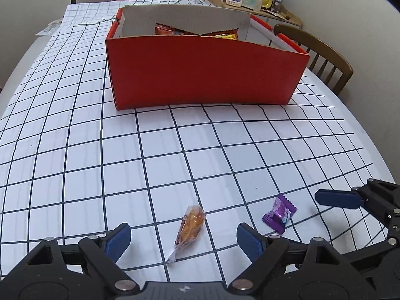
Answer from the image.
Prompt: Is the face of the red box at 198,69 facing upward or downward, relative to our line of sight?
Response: Down

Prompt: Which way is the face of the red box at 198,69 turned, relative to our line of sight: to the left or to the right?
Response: Right

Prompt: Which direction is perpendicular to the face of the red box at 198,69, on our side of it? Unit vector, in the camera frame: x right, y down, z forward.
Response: x=0.20, y=0.83, z=-0.52

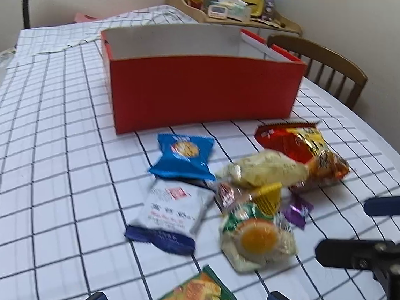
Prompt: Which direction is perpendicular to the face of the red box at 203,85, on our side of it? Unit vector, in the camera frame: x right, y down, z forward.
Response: x=0.32, y=0.67, z=-0.67

